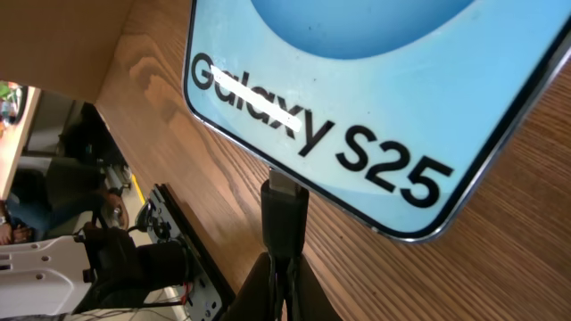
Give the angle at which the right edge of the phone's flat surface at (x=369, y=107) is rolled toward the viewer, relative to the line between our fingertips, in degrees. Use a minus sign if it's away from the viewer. 34
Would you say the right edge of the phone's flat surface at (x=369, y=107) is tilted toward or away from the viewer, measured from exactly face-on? Toward.
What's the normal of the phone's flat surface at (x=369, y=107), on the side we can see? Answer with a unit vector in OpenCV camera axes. x=-0.56, y=0.18, z=-0.81
